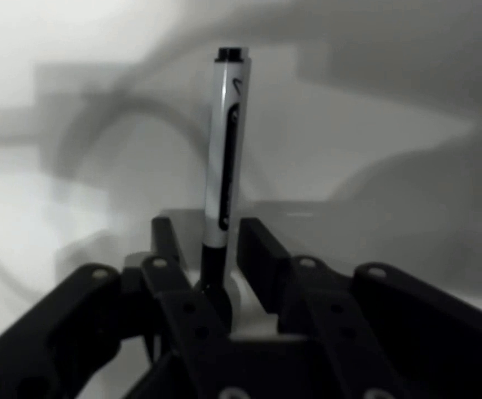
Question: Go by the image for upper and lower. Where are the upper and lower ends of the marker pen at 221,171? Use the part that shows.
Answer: 231,47 and 211,289

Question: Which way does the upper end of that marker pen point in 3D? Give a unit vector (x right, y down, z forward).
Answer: x=0.09, y=-0.95, z=-0.31

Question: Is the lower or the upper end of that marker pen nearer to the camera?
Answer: upper

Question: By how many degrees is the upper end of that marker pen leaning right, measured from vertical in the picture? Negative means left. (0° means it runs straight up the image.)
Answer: 5

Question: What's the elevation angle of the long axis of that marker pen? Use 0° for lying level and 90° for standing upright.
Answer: 1 degree

